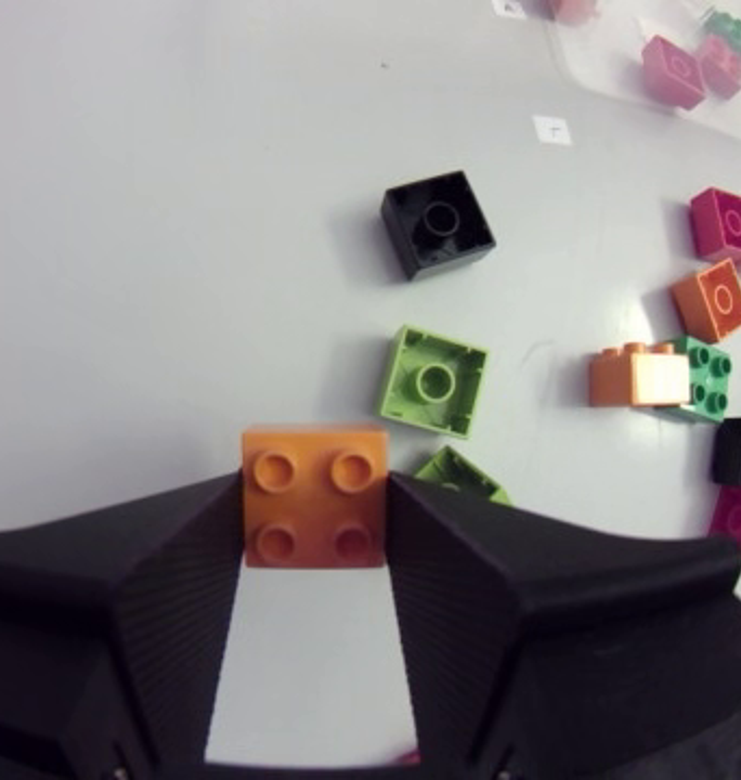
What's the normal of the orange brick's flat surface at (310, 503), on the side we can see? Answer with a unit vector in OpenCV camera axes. x=0.07, y=0.02, z=-1.00
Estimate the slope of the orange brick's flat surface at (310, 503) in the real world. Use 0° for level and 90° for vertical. 4°
